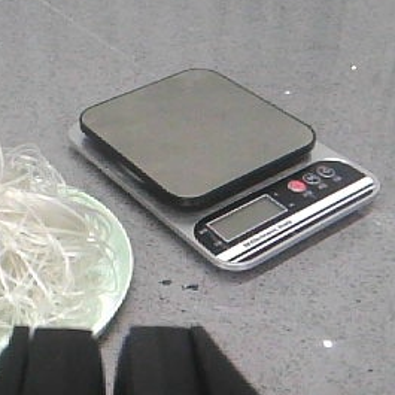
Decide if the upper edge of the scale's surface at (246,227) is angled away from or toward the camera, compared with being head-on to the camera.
away
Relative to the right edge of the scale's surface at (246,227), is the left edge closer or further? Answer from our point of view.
closer
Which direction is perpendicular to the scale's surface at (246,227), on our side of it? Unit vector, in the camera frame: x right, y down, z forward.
x=0.12, y=-0.73, z=-0.67
